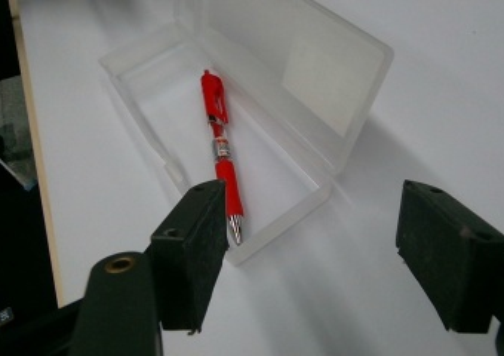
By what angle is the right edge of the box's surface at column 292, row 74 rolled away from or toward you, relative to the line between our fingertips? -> 53 degrees toward
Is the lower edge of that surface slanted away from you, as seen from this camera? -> yes
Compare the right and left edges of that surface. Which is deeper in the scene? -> left
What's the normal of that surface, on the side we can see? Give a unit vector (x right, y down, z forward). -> x=-0.84, y=0.28, z=-0.47
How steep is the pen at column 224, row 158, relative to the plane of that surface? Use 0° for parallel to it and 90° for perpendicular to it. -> 19 degrees
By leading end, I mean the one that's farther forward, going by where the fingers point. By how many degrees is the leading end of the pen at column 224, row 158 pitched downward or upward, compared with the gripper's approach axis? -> 39 degrees up
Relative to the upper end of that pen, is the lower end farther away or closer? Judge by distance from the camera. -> closer
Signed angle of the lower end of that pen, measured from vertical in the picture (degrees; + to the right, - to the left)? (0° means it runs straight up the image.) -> 11
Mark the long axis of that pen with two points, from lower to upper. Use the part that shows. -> column 241, row 243 and column 208, row 70
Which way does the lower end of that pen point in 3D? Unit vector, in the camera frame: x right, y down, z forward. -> x=0.19, y=0.82, z=-0.54
